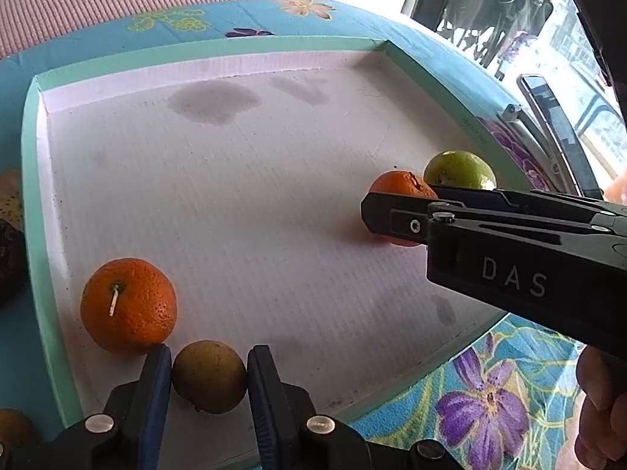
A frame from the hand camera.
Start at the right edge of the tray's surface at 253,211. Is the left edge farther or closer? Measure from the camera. closer
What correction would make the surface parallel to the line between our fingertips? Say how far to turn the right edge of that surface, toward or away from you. turn it 2° toward me
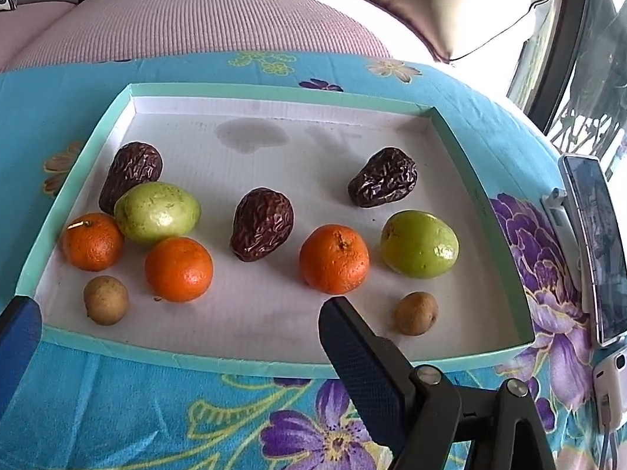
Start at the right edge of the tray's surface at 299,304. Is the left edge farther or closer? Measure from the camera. closer
